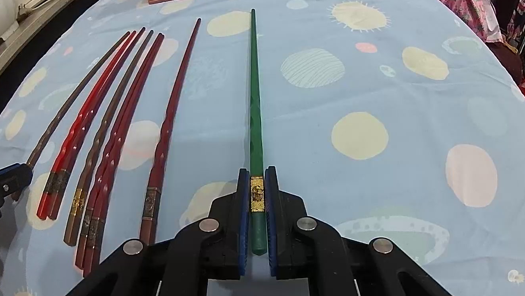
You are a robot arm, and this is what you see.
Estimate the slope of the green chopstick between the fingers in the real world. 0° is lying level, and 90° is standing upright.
3°
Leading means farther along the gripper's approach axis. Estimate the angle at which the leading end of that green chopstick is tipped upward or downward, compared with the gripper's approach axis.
Up by 31°
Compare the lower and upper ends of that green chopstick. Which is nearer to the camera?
Lower
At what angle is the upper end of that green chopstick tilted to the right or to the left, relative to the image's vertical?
Left by 1°
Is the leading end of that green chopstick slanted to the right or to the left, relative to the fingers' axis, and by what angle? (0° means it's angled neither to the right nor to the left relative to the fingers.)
Left by 2°
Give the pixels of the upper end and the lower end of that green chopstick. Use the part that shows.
[253, 9] and [259, 255]
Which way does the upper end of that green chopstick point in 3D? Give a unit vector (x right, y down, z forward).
(-0.04, -0.80, 0.60)
